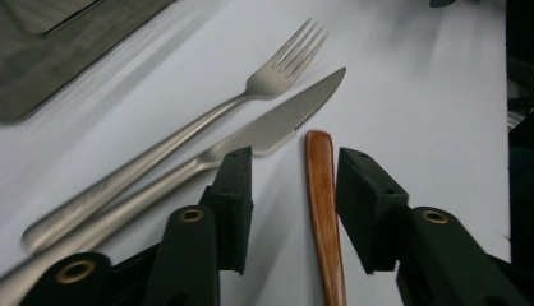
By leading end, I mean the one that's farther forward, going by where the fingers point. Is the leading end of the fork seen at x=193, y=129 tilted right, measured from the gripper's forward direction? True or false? True.
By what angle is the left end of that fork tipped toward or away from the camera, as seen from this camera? Toward the camera by 24 degrees.
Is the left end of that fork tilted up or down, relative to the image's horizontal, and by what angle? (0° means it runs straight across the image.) Down by 34 degrees.
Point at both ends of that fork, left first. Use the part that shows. x=25, y=244 and x=330, y=36
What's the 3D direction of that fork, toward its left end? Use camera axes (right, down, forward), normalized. [-0.69, 0.58, -0.43]
